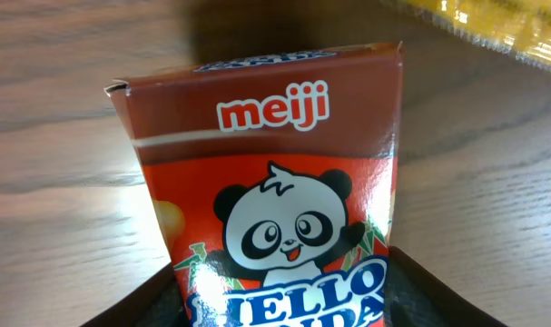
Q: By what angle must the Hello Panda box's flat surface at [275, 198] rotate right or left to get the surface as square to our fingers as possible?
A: Turn it left by 6°
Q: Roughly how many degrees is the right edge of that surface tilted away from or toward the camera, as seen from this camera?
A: Away from the camera by 3°
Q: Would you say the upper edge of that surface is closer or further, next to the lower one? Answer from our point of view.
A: Closer
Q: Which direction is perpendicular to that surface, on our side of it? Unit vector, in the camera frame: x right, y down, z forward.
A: x=0.05, y=0.27, z=-0.96
